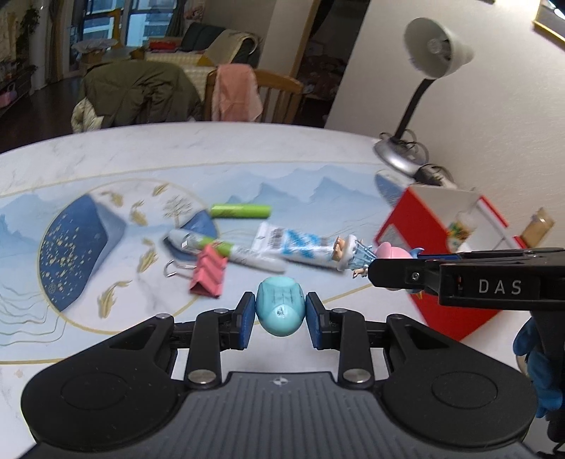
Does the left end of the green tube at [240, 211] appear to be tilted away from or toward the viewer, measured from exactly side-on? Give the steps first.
Ends: left [210, 209]; right [270, 213]
Axis, right to left (right, down, forward): (-0.94, -0.04, -0.34)
Result: Toward.
